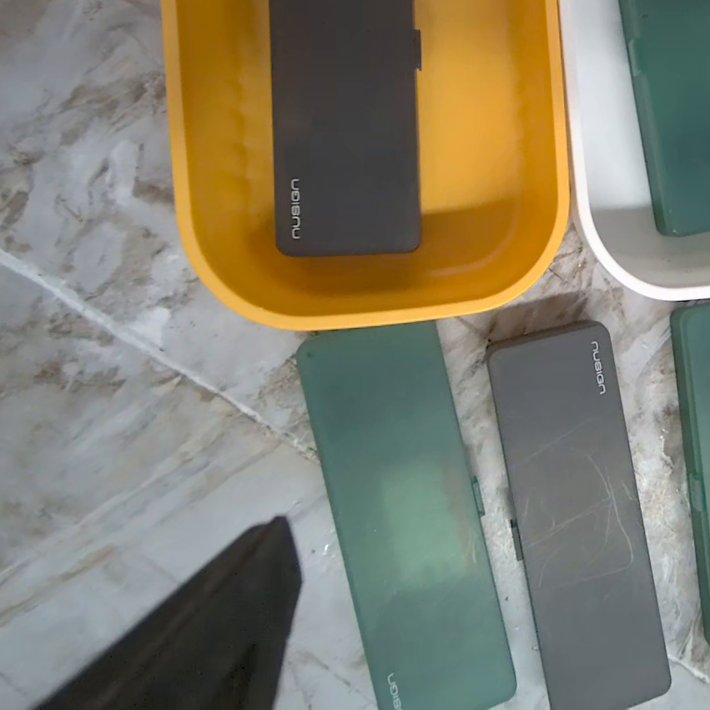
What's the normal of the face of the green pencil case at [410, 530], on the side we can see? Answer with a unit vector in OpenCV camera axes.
(-0.14, 0.17, -0.98)
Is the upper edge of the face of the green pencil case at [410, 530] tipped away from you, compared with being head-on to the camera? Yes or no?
no
